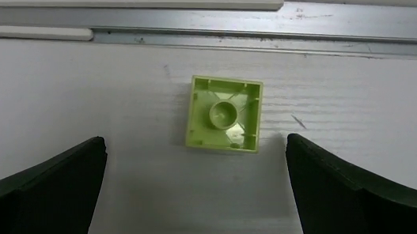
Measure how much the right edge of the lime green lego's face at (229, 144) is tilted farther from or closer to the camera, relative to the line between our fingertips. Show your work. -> Normal (right, down, forward): x=0.03, y=-0.03, z=-1.00
Line between the fingertips: x=1.00, y=-0.01, z=0.00
Result: Farther from the camera by 2°
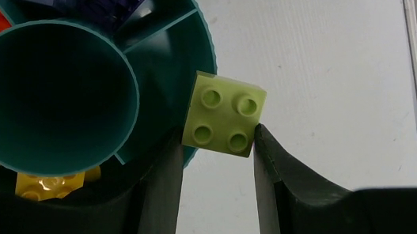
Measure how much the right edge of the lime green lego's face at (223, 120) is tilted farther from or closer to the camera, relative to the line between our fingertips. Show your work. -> Normal (right, down, forward): x=0.06, y=0.16, z=-0.98
Line between the fingertips: x=1.00, y=-0.01, z=-0.08
Result: Farther from the camera by 8°
